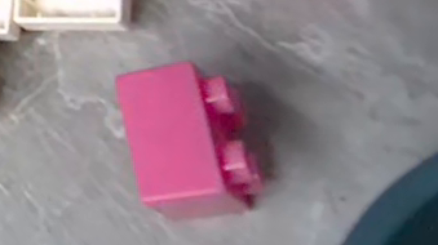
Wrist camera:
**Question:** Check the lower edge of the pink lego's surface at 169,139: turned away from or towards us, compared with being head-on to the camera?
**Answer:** towards us

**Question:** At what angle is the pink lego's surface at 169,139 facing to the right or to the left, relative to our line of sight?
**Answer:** to the left by 14 deg

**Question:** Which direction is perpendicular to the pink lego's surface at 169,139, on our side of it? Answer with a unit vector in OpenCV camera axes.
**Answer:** [-0.20, -0.18, -0.96]

